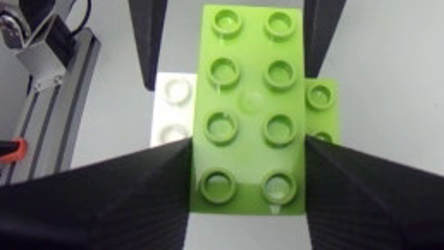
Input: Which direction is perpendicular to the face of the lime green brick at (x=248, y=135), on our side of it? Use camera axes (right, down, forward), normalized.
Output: x=-0.02, y=-0.25, z=-0.97
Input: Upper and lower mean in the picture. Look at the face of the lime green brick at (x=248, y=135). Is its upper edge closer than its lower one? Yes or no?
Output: No
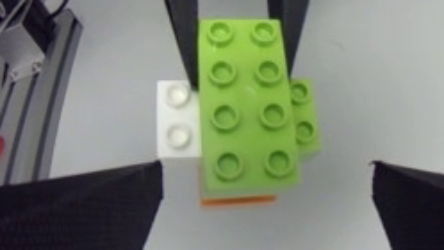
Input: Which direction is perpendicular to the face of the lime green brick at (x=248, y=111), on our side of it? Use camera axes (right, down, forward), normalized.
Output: x=0.06, y=-0.33, z=-0.94
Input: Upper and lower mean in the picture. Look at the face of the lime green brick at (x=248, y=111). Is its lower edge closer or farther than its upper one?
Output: Closer
